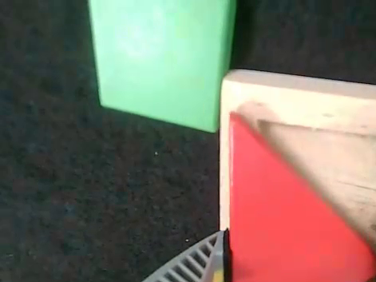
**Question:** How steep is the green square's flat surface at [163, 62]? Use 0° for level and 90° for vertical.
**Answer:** 1°.

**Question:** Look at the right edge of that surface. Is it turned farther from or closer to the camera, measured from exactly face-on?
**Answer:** Closer.

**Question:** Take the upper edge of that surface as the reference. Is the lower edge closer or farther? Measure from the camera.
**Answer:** Farther.

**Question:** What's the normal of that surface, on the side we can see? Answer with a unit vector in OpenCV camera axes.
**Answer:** [-0.33, 0.47, -0.82]

